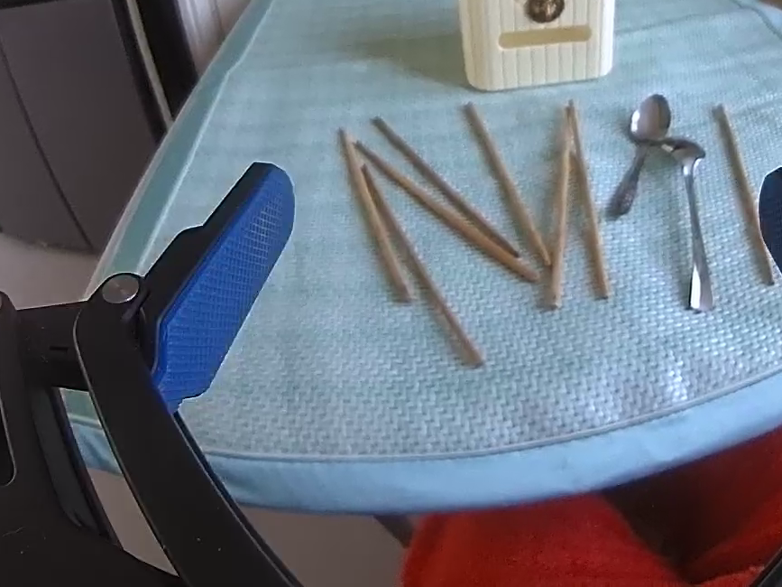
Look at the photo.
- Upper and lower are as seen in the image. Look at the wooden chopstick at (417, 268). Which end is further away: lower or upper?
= the upper end
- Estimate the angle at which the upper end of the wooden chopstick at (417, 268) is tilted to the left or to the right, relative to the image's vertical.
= to the left by 31°
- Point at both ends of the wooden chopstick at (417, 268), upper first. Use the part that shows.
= (360, 166) and (479, 366)
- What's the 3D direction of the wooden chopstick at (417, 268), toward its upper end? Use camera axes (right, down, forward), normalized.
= (-0.33, -0.68, 0.66)
